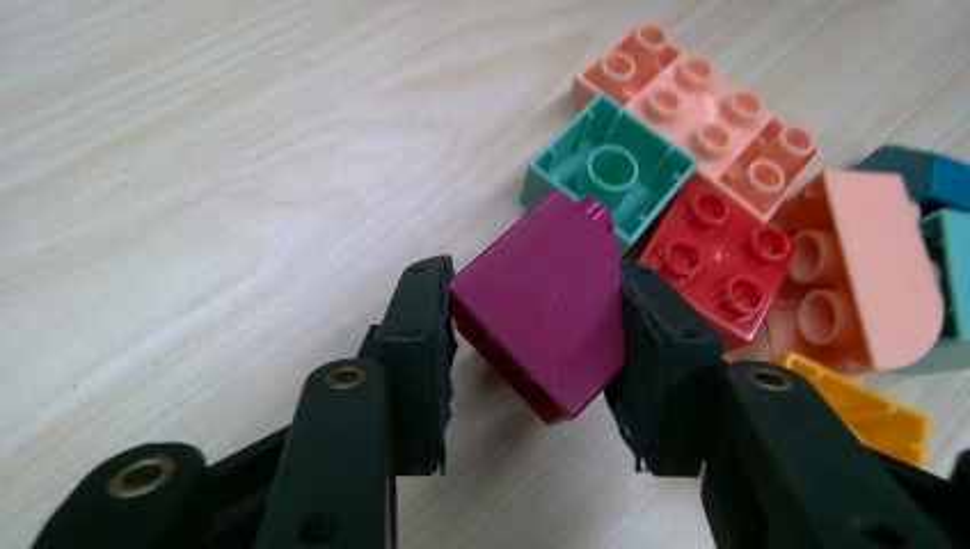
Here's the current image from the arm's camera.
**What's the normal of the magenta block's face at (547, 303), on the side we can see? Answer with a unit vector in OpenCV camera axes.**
x=0.03, y=-0.34, z=-0.94

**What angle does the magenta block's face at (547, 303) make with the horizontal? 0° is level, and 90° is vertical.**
3 degrees

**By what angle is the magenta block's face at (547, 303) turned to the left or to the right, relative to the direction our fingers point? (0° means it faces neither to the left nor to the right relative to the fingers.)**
2 degrees right

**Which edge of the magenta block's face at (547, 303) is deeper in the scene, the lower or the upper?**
Upper

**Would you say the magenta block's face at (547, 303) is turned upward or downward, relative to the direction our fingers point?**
Up

